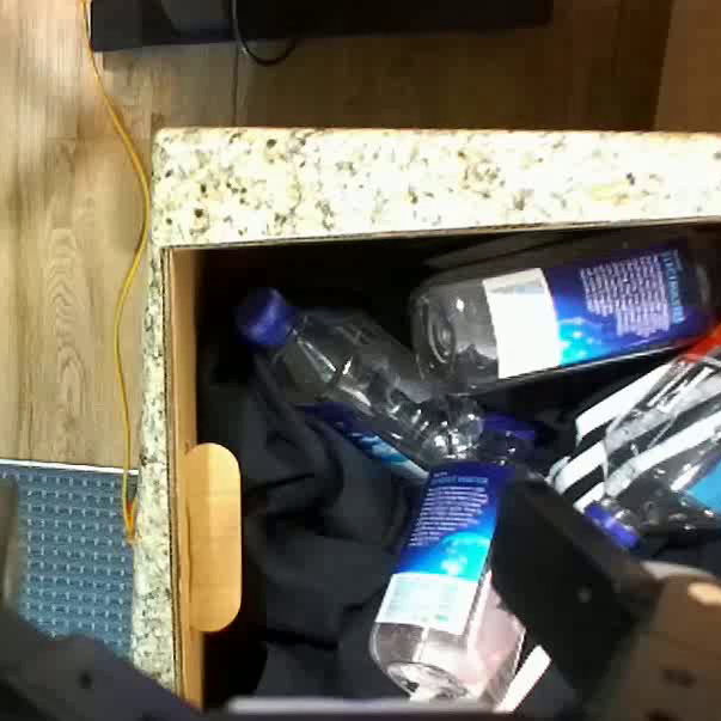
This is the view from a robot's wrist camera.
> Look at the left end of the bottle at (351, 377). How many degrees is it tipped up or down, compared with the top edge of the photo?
up by 34 degrees
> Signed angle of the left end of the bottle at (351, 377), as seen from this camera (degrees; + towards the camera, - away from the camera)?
32
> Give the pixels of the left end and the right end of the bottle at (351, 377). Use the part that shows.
(241, 303) and (467, 455)
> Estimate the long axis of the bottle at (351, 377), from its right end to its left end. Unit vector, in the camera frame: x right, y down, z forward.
(-0.70, -0.50, -0.51)
